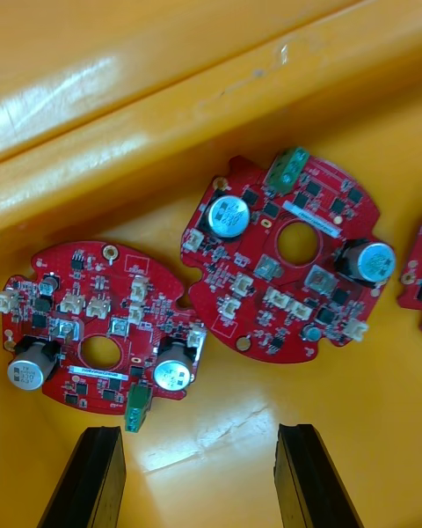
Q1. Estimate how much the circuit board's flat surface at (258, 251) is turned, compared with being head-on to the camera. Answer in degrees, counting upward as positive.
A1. -3

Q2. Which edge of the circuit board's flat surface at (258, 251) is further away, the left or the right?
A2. right

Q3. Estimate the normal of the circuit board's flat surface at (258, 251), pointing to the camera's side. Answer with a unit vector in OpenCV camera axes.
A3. x=0.12, y=0.08, z=-0.99

